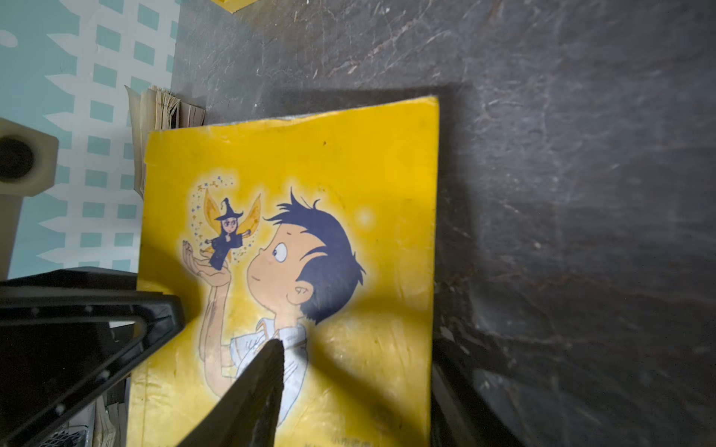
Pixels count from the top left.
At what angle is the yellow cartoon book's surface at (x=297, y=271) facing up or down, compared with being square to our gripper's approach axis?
Up by 31 degrees
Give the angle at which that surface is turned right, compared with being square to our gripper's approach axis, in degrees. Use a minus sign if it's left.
-25
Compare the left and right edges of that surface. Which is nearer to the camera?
Right
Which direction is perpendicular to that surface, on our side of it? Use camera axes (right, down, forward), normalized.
[-0.35, -0.03, -0.94]
